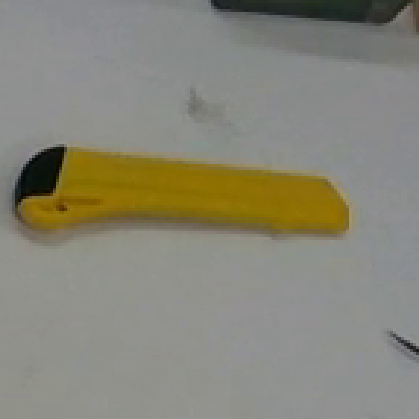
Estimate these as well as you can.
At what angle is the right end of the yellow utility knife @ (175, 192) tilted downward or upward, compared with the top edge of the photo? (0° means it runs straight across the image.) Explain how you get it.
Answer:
Ends: right (352, 204); left (17, 182)
Result: down by 4°
